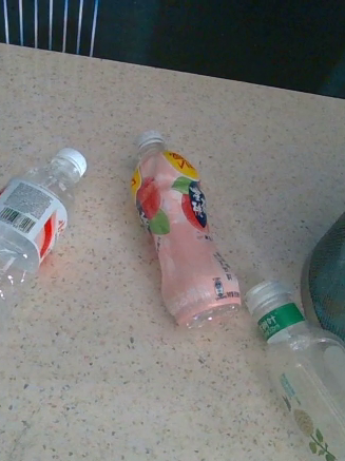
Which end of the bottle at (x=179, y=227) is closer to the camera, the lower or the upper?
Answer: Lower
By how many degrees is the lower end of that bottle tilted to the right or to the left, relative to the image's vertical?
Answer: 17 degrees right
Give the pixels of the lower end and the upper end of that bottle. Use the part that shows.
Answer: (x=208, y=323) and (x=149, y=131)
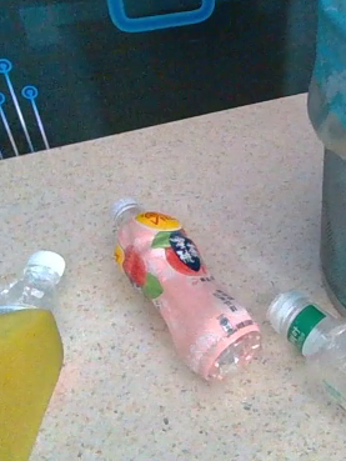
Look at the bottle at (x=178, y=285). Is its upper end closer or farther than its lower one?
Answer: Farther
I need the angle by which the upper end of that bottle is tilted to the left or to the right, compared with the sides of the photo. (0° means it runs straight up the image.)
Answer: 36 degrees left
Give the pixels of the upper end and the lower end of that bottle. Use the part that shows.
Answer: (x=117, y=201) and (x=239, y=371)
